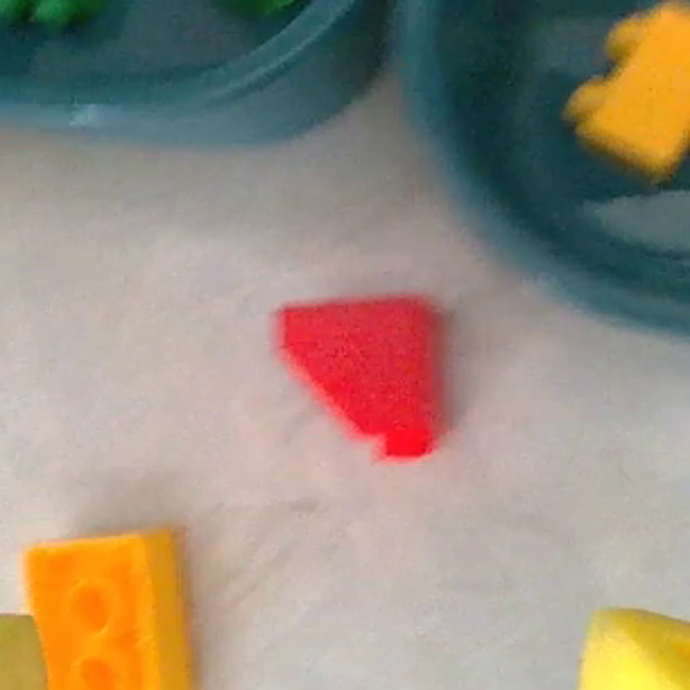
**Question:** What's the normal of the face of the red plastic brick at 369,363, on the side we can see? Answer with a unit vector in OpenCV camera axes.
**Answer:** (-0.25, -0.05, -0.97)

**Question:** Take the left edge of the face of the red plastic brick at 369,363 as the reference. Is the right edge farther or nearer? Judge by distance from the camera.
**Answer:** Nearer.

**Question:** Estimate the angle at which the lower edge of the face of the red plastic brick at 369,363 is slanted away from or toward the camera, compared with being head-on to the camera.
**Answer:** Toward the camera by 2°.

